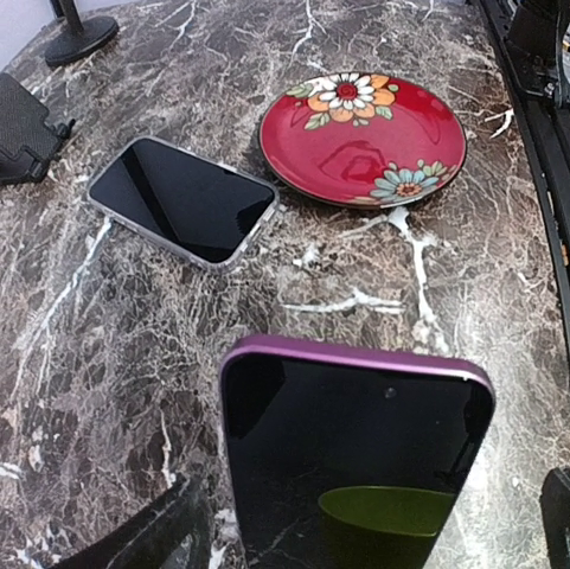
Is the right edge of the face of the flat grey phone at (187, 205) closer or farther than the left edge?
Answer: closer
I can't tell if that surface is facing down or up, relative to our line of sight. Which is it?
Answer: up
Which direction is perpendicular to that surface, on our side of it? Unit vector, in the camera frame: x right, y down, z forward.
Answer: x=-0.10, y=-0.47, z=-0.88
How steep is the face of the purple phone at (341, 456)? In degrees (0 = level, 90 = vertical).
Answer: 49 degrees
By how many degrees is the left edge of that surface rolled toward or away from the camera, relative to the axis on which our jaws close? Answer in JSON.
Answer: {"direction": "none", "degrees": 0}
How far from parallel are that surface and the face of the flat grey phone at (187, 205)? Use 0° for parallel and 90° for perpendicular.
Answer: 49 degrees
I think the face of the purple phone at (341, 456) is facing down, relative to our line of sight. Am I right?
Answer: yes
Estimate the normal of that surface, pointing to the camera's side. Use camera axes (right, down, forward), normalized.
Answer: x=-0.20, y=0.36, z=-0.91
